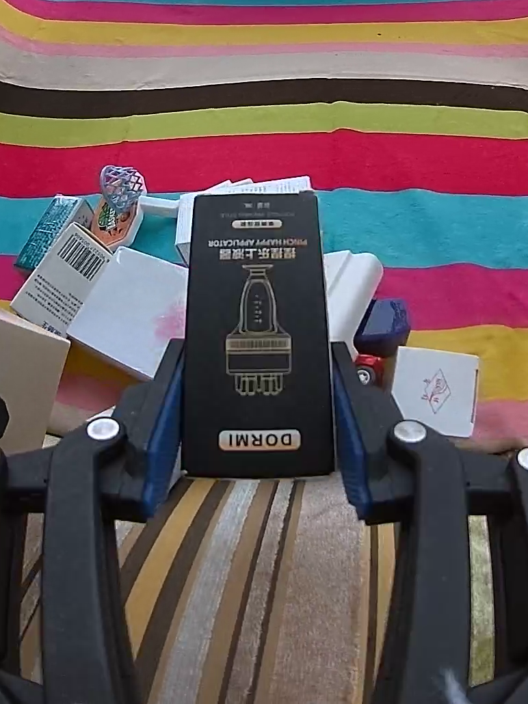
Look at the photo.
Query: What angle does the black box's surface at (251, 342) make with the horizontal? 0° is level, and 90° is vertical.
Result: 11°
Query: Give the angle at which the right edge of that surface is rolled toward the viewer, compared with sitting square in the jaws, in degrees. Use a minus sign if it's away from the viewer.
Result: 3
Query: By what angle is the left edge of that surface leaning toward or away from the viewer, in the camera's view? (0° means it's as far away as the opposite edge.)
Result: Away by 4°
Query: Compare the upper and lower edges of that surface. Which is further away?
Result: Upper
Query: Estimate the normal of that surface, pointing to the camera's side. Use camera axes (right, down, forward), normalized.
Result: (-0.04, -0.22, -0.98)
